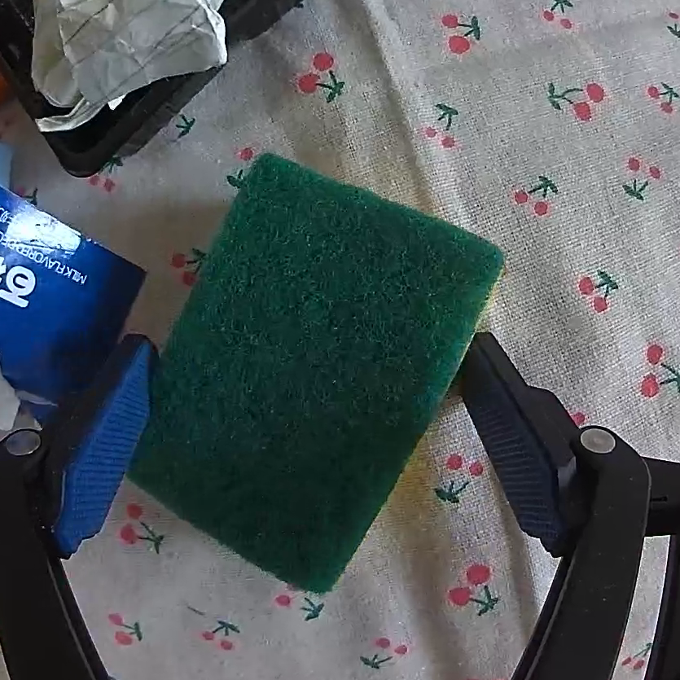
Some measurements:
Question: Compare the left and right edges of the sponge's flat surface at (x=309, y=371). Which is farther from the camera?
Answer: The left edge

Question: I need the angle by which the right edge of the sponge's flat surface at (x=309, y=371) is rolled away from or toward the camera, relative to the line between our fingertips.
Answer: 14° toward the camera

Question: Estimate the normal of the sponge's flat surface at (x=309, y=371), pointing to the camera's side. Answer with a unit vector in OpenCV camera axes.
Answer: x=-0.18, y=0.02, z=-0.98

